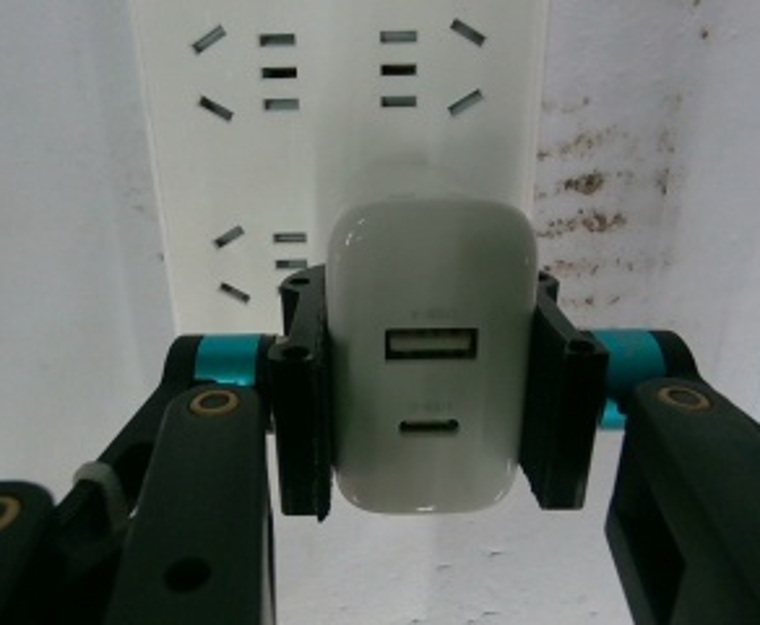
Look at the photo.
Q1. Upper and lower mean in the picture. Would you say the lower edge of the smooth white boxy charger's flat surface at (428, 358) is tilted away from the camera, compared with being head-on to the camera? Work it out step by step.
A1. Normal (right, down, forward): x=0.04, y=0.28, z=-0.96
Result: yes

